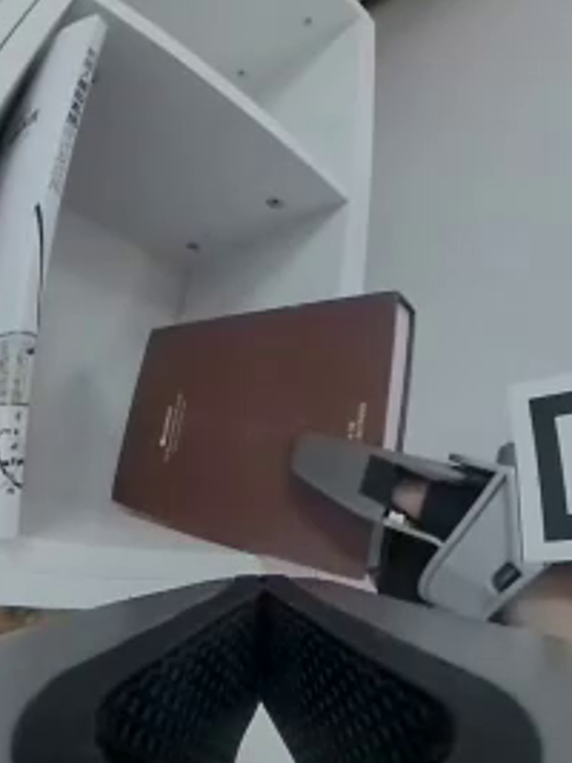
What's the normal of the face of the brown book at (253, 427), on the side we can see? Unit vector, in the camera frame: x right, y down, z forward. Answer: (-0.65, -0.26, -0.72)
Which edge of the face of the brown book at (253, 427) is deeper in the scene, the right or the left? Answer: Left
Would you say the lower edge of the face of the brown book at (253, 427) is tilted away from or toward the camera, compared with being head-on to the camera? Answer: Toward
